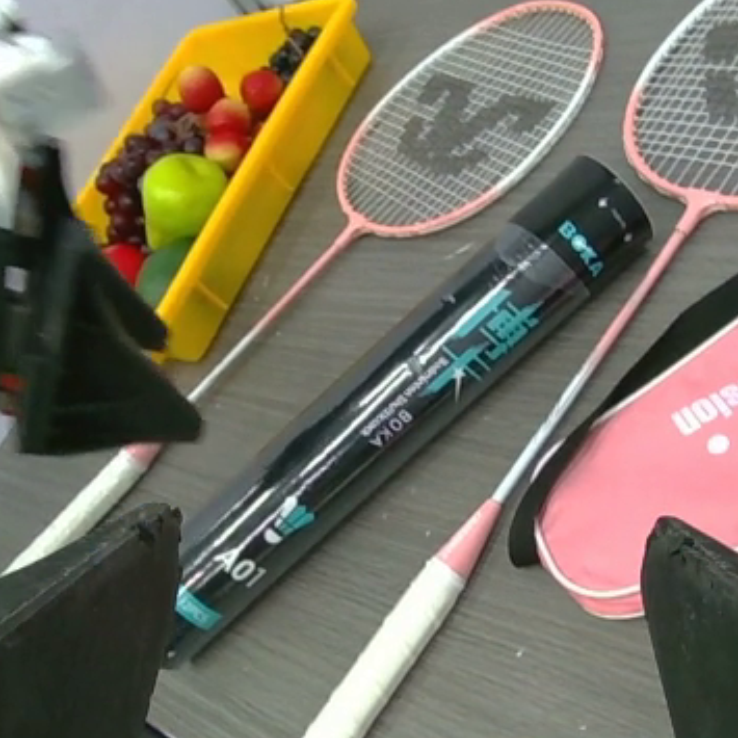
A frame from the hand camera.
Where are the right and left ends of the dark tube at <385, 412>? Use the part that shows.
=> <626, 188> and <142, 638>
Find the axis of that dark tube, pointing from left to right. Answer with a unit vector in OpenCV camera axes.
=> (0.73, -0.68, -0.07)
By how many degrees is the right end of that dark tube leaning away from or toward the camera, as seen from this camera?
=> 6° toward
